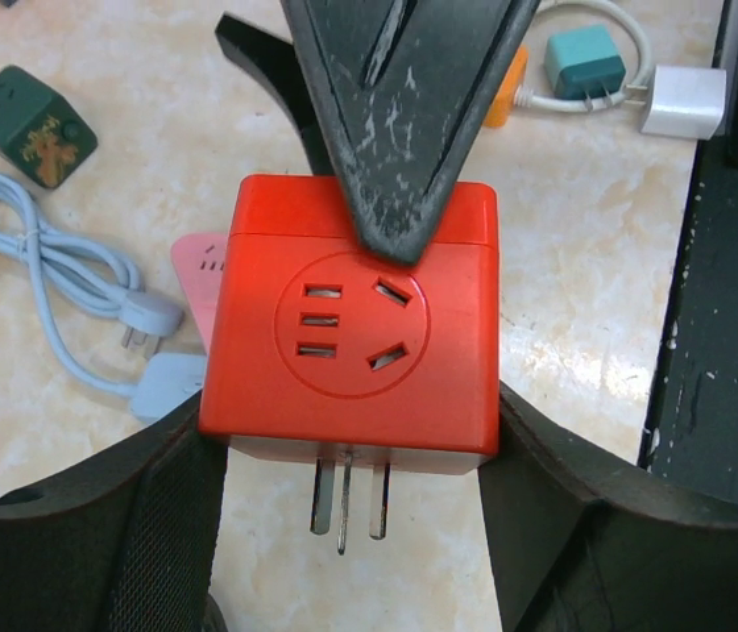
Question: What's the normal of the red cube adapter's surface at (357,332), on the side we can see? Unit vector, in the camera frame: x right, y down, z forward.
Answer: x=-0.03, y=-0.33, z=-0.95

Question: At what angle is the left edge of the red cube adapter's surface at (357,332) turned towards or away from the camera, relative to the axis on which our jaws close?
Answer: 3° away

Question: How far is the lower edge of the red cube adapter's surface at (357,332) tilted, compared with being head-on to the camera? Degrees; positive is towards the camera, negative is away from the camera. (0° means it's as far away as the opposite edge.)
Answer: 17

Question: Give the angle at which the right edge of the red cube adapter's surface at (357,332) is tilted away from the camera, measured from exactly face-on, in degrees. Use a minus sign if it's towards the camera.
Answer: -3

